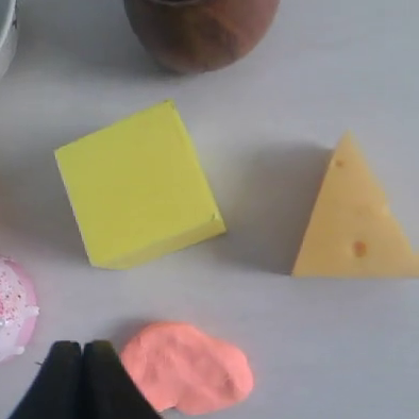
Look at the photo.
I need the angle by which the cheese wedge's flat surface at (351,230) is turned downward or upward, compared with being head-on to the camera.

Upward by 7°.

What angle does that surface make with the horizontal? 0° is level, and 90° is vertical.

1°.

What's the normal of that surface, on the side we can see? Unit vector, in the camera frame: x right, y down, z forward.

(-0.10, -0.16, -0.98)

